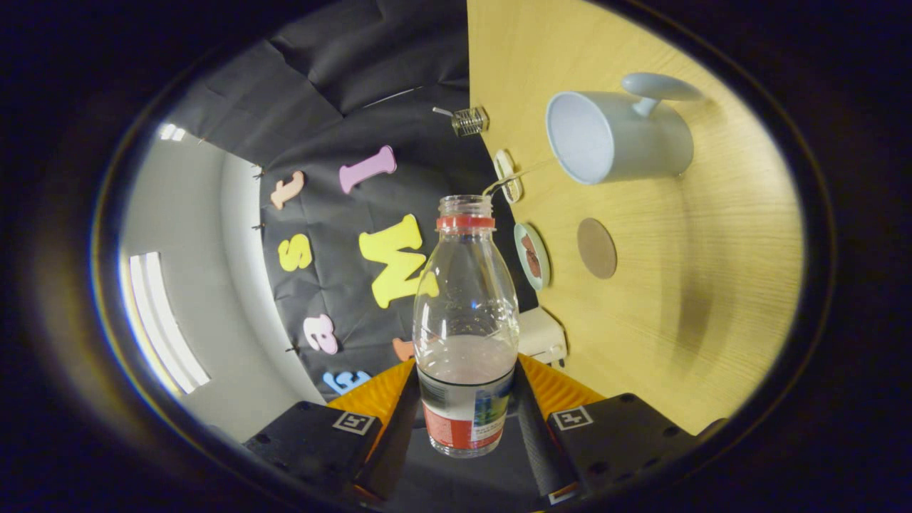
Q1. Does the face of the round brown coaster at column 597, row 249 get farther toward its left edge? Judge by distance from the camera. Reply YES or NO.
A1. YES

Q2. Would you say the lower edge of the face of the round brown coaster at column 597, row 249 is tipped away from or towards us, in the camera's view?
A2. away

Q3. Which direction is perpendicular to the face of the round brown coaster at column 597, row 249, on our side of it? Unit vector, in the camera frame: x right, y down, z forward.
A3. x=-0.97, y=0.25, z=0.00

